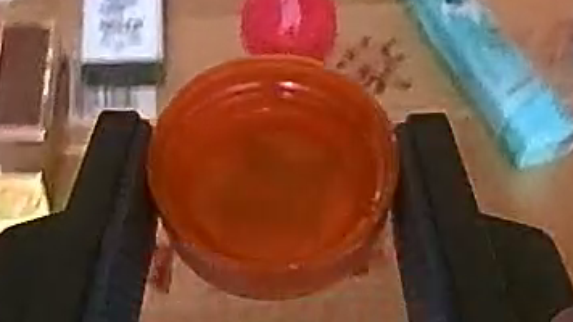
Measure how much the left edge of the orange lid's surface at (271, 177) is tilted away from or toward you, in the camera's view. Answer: toward by 6 degrees
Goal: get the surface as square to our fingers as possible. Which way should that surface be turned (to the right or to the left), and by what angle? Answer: turn it left by 7 degrees
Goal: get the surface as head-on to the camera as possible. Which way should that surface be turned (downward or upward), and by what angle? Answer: turn it down by 12 degrees
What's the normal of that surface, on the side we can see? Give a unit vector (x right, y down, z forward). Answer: [0.11, -0.22, -0.97]
